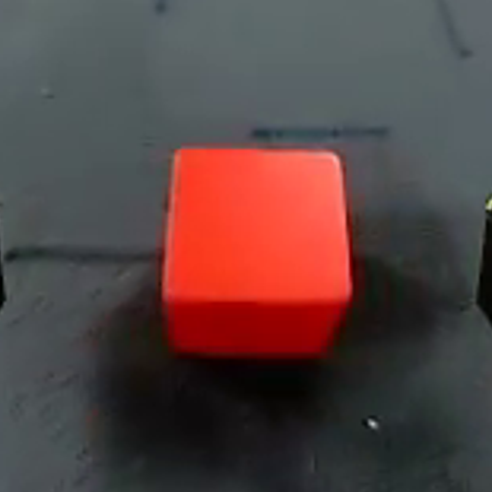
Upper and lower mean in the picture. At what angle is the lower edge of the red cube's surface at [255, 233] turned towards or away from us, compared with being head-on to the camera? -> towards by 28°
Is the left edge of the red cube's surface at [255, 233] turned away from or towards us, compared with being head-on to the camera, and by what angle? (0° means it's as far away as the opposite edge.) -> towards by 4°
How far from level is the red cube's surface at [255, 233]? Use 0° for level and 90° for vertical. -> 1°
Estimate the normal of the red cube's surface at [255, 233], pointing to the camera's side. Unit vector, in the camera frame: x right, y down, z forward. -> x=0.05, y=-0.45, z=-0.89
